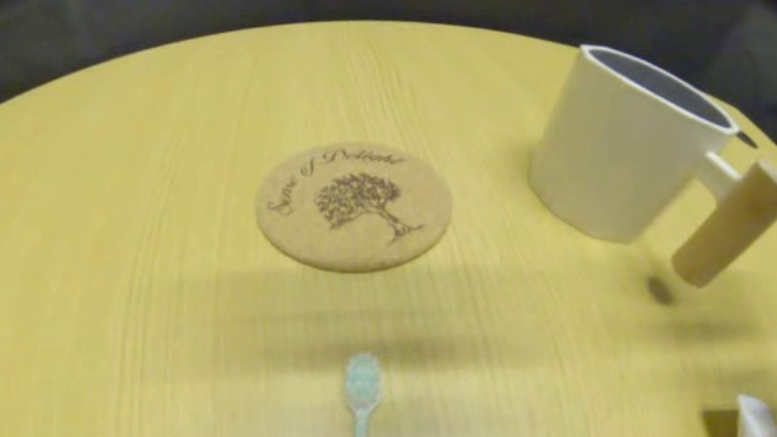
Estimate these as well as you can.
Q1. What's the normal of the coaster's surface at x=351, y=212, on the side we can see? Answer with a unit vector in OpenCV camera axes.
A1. [0.07, -0.64, -0.76]

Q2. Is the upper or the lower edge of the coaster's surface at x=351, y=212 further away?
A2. Upper.

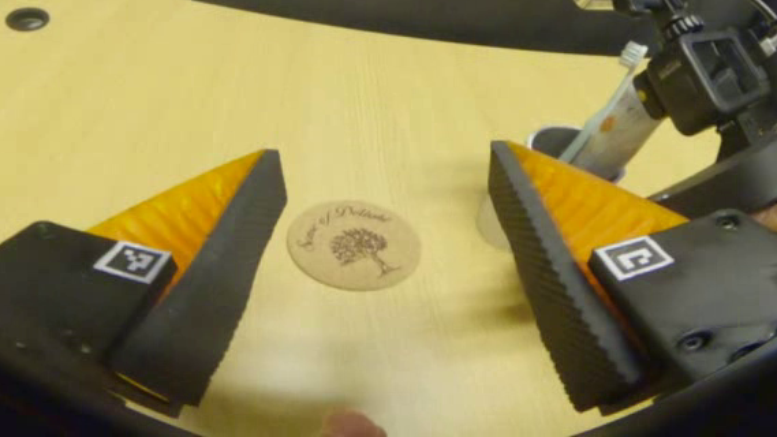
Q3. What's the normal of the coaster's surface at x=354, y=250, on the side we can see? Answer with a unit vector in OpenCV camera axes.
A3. [0.23, -0.50, -0.84]

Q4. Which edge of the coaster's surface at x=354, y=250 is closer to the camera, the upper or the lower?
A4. Lower.

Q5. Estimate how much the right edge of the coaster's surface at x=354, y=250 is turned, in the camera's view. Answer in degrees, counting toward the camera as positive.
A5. -11

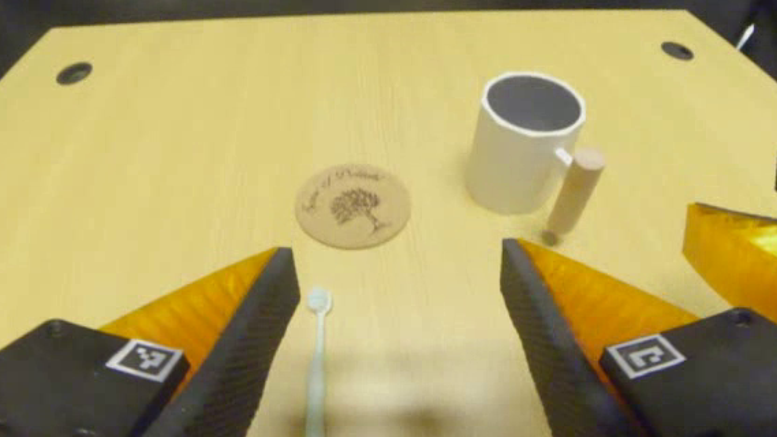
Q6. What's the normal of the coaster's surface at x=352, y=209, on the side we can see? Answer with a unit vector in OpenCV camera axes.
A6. [0.02, -0.51, -0.86]

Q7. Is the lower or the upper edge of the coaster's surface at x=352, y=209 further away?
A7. Upper.

